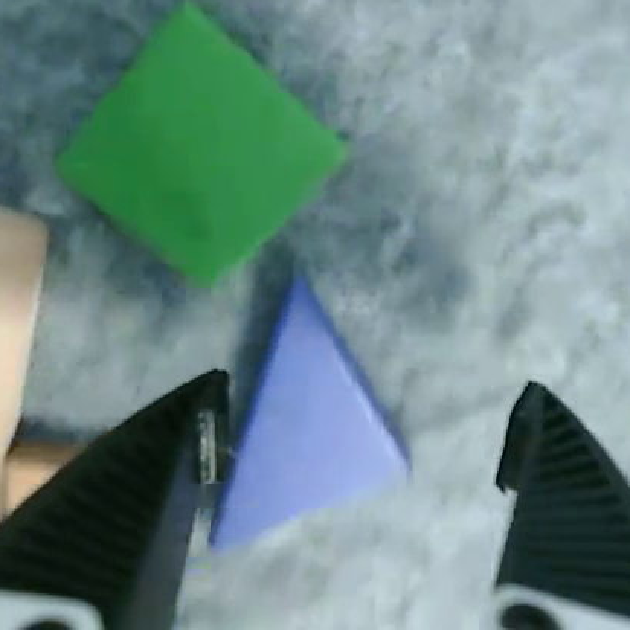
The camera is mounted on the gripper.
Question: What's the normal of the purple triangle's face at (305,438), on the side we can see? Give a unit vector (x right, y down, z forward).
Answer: x=0.04, y=0.42, z=-0.91

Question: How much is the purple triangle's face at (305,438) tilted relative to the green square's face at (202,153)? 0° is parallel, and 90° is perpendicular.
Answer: 1°

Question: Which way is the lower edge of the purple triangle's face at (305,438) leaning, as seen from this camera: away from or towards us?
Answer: Away

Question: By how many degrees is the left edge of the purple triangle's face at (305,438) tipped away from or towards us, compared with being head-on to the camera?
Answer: Towards by 2°

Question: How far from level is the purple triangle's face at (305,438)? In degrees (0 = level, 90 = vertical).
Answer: 1°

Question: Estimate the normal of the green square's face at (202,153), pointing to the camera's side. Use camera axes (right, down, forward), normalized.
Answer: x=0.04, y=0.40, z=-0.91

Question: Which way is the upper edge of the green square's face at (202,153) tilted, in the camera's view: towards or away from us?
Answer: Towards

